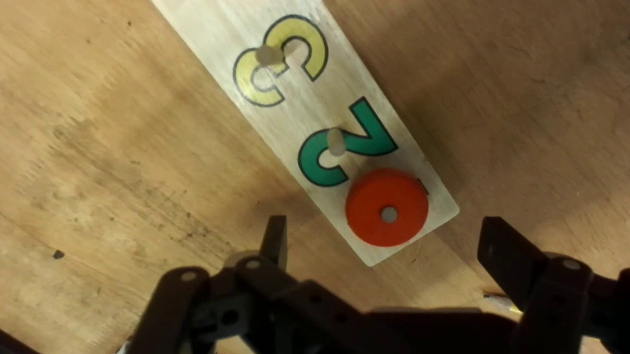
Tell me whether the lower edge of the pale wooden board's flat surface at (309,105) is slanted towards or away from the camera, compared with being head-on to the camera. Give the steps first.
Normal (right, down, forward): (-0.02, 0.35, -0.94)
Result: Away.

